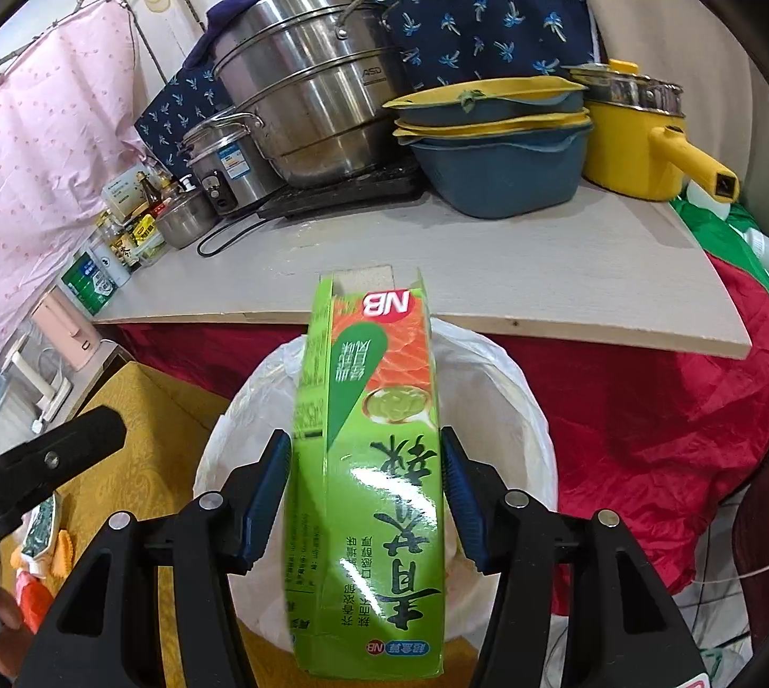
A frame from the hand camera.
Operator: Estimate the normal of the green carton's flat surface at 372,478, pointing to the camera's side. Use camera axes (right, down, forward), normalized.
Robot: [-0.18, -0.54, -0.82]
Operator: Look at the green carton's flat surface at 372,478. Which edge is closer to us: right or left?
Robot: Right.
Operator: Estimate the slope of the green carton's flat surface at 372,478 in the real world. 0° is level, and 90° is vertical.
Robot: 13 degrees.
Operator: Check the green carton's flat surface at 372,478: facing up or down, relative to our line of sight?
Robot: Up.
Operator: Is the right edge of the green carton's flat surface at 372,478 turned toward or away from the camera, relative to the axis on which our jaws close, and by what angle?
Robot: Toward by 14 degrees.
